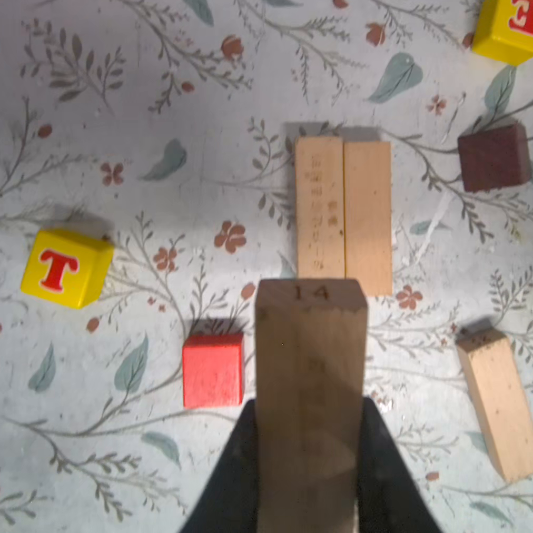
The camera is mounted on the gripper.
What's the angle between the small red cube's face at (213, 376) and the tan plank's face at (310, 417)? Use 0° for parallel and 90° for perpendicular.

10°

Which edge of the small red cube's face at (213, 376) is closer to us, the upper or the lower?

upper

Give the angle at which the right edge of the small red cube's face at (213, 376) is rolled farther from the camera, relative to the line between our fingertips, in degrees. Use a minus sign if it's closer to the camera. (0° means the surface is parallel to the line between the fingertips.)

4

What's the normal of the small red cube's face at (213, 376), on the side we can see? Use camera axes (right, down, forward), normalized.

[-0.03, 0.18, -0.98]

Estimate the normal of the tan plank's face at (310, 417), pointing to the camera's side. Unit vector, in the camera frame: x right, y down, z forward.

[-0.11, 0.33, -0.94]

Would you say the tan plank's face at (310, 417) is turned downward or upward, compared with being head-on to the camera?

down

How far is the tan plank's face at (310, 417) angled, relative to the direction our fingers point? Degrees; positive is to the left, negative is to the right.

1

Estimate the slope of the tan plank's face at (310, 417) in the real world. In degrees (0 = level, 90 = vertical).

10°

